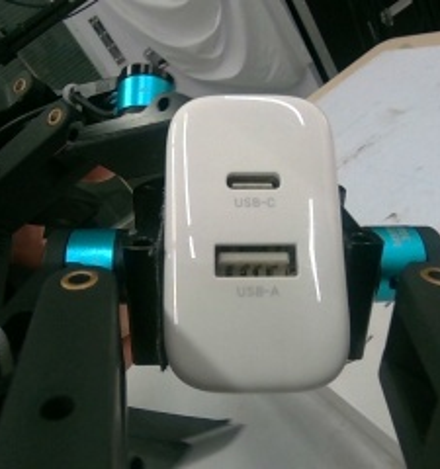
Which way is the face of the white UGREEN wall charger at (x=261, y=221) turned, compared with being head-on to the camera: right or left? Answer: Right.
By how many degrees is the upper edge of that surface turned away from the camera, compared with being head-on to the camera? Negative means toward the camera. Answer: 13
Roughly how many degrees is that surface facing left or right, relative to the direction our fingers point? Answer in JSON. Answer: {"direction": "right", "degrees": 2}
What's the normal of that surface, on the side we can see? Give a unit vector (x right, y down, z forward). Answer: x=0.09, y=-0.20, z=-0.98
